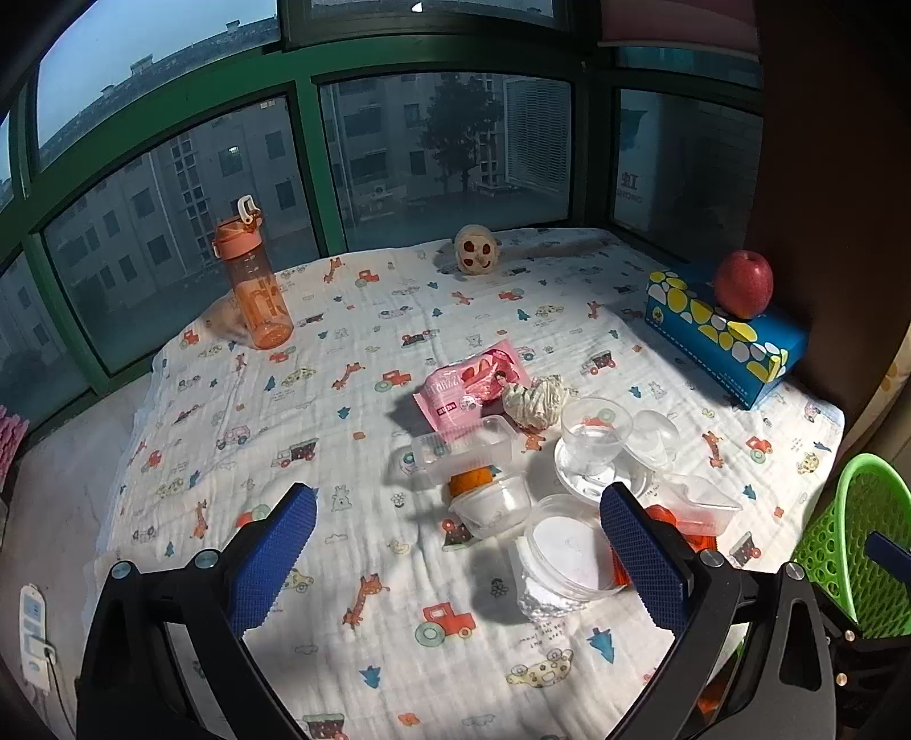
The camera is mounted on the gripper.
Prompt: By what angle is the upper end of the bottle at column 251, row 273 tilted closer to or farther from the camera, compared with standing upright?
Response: 0°

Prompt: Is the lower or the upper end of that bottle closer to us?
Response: upper

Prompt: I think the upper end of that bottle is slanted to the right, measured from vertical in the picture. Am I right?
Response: no

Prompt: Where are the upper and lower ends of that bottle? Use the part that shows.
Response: column 231, row 200 and column 277, row 346

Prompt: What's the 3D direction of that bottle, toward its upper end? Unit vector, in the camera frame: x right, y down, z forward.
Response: (-0.04, -0.78, -0.63)

